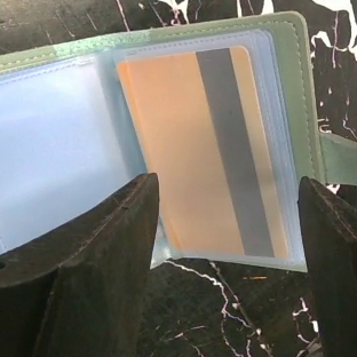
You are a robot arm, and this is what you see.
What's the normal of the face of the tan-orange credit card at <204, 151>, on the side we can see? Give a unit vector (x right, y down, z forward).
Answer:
(-0.51, 0.47, -0.72)
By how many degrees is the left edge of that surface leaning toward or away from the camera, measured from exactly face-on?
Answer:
31 deg away
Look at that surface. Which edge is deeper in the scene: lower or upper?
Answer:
lower
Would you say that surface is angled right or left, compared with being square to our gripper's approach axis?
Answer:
left
